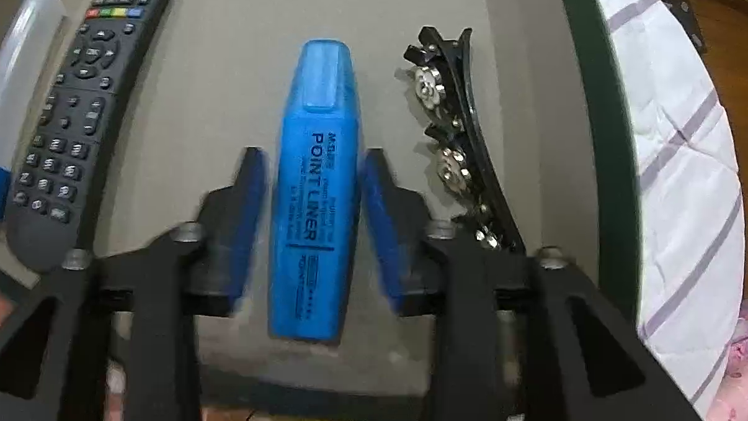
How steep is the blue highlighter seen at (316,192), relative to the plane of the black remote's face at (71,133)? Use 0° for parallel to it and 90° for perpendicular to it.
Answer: 6°.
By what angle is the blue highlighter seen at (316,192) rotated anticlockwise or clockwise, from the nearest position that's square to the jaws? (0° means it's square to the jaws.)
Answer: Clockwise by 6°.
